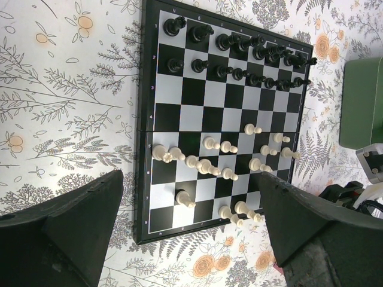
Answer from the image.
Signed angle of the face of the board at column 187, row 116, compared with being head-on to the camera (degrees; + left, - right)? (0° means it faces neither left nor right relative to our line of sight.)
-29
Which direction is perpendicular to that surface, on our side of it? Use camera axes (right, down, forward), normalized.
x=0.49, y=0.19, z=-0.85
